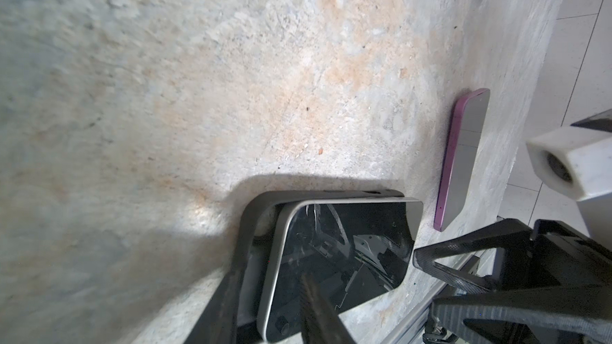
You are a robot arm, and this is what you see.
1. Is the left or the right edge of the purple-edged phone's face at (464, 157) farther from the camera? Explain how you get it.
Normal (right, down, forward): x=0.67, y=0.31, z=-0.68
Result: the right edge
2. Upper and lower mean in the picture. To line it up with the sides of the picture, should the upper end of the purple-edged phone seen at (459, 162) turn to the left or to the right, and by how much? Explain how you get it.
Ends: upper (475, 88); lower (444, 232)
Result: turn it to the left by 12 degrees
